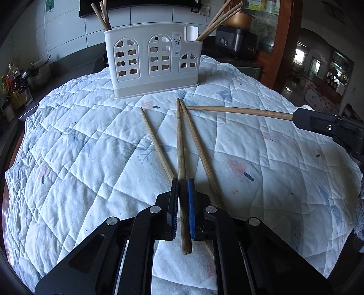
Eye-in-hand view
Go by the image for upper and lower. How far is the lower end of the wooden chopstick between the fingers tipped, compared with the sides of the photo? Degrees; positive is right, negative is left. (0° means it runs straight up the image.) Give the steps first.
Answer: Ends: lower x=187, y=254; upper x=177, y=99
Result: 4
